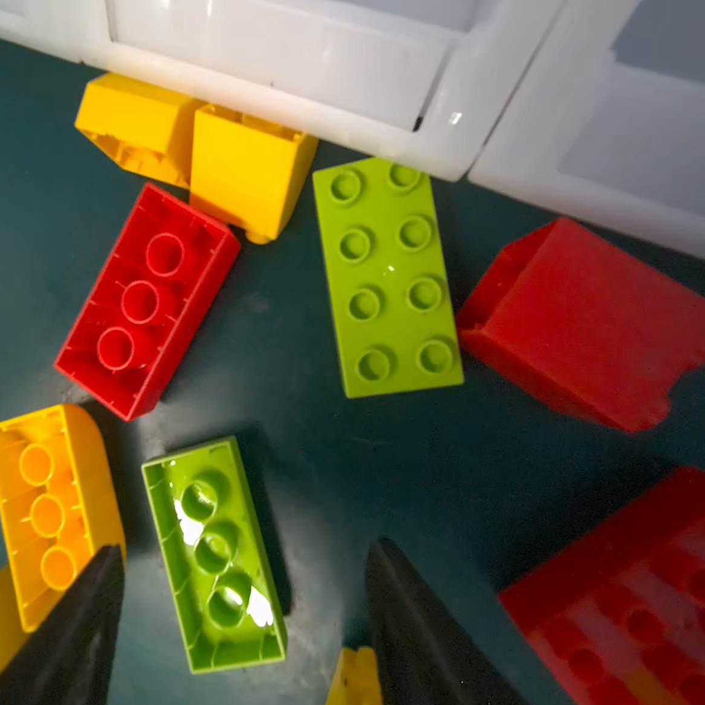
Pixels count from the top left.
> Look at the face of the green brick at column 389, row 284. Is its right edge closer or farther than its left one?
farther
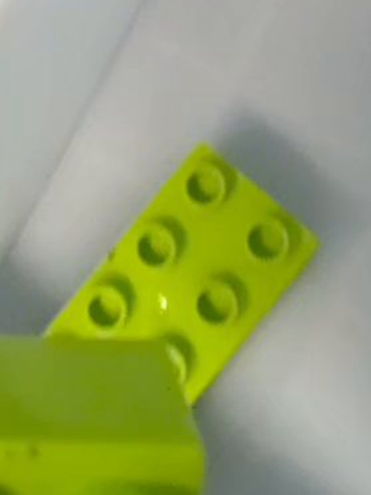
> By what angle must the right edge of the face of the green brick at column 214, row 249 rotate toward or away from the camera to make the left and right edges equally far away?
turn it 4° toward the camera
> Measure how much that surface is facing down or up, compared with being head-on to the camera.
2° up
